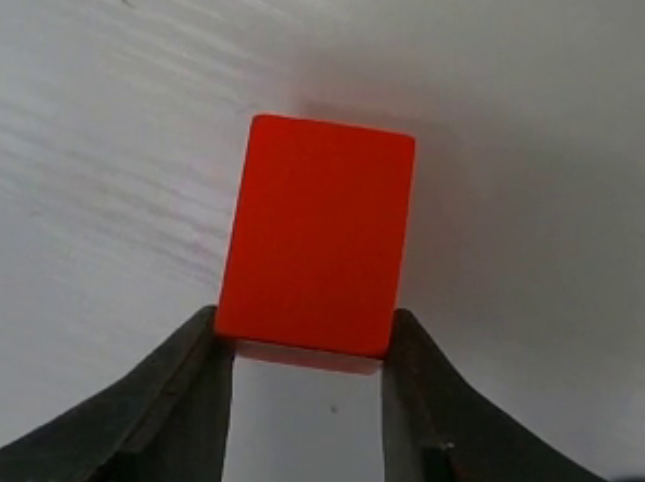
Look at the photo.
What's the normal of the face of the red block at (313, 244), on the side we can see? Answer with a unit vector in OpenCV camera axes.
x=-0.09, y=-0.07, z=-0.99
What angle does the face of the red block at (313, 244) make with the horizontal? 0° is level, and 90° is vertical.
28°
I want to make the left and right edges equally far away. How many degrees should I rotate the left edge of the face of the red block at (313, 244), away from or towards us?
turn it 6° towards us
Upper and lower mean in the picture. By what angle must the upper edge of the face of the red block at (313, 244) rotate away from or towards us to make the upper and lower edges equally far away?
turn it 4° towards us
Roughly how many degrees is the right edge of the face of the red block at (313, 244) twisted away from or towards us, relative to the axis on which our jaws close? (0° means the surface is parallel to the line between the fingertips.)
4° towards us
